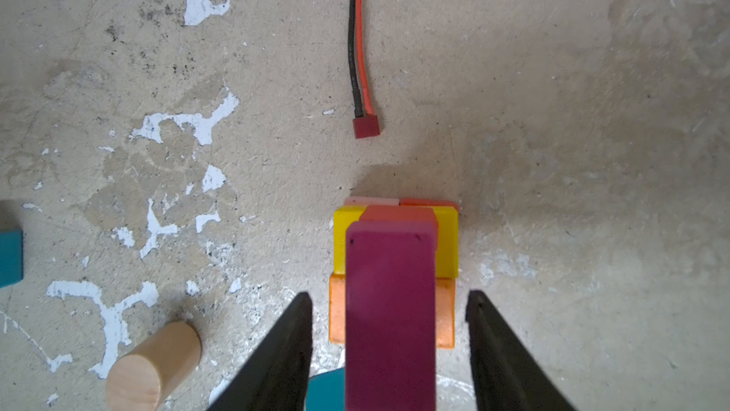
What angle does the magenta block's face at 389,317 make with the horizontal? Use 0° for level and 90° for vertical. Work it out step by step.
Normal (right, down, forward): [-0.16, 0.16, -0.97]
Up: [-0.15, 0.15, -0.98]
Result: 1 degree

